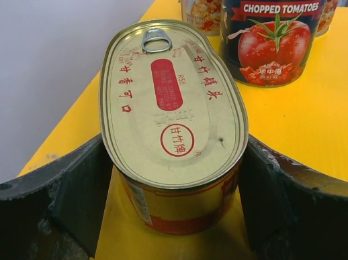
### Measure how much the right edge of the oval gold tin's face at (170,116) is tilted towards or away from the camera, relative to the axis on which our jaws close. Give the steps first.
Normal (right, down, forward): (-0.05, -0.64, -0.77)
Line between the fingertips: (1.00, -0.01, -0.01)
Result: towards by 2°

